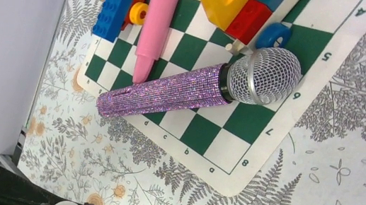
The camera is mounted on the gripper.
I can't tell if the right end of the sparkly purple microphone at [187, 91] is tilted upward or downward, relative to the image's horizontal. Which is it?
up
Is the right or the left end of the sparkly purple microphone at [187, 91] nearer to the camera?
right
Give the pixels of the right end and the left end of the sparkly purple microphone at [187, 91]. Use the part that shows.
[300, 72] and [97, 106]
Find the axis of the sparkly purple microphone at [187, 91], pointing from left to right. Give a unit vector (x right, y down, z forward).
[0.82, -0.09, -0.56]
